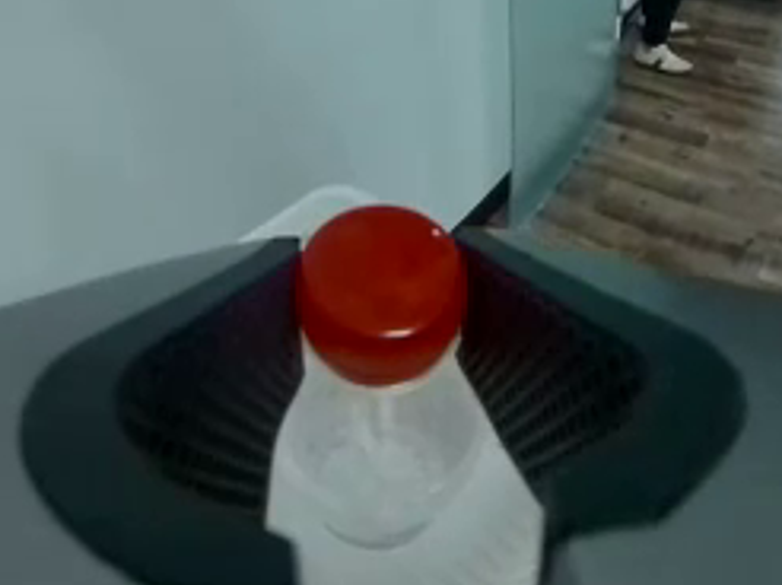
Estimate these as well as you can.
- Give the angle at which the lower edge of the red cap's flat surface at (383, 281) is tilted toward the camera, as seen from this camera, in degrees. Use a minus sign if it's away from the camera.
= 18
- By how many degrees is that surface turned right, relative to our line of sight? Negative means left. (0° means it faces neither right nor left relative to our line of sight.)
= 0
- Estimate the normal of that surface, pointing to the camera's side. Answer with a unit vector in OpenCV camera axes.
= [0.01, -0.29, -0.96]
